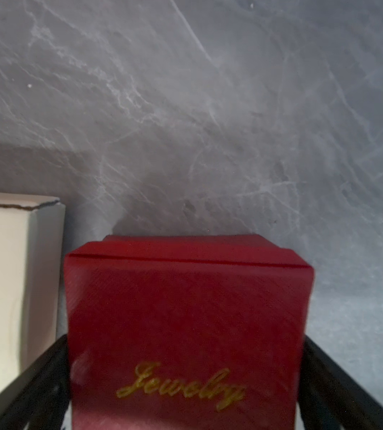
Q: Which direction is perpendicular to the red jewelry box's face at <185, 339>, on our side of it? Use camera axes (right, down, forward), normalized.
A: [0.01, 0.10, -0.99]
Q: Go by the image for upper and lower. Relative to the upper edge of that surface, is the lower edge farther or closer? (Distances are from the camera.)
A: farther
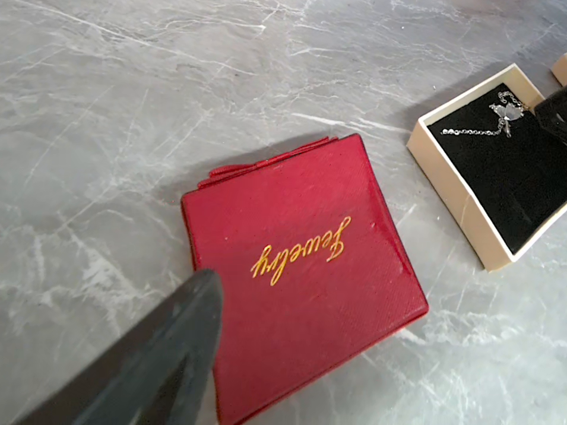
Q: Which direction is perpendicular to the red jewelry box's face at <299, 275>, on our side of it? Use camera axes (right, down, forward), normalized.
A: [-0.04, -0.28, -0.96]
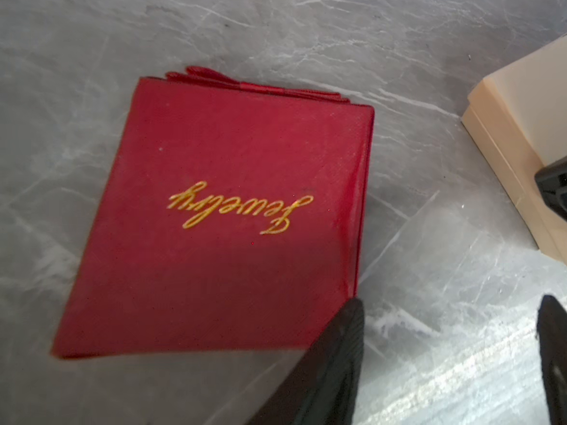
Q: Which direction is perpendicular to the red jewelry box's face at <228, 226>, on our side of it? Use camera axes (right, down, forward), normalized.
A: [-0.19, -0.05, -0.98]
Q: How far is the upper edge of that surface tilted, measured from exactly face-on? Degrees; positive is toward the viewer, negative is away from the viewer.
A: -2
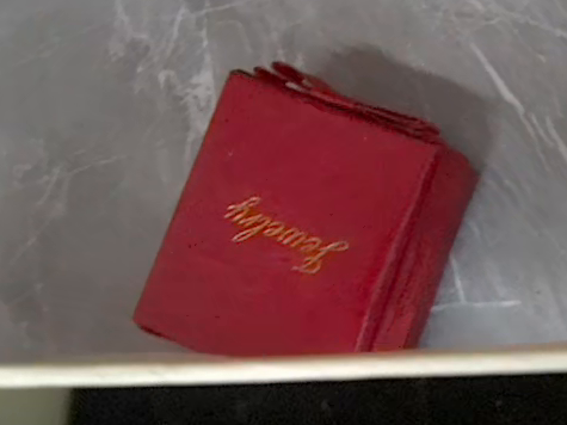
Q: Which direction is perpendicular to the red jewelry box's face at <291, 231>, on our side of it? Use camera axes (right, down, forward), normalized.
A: [-0.61, -0.15, -0.78]
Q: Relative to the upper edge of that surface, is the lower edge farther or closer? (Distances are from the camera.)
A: closer
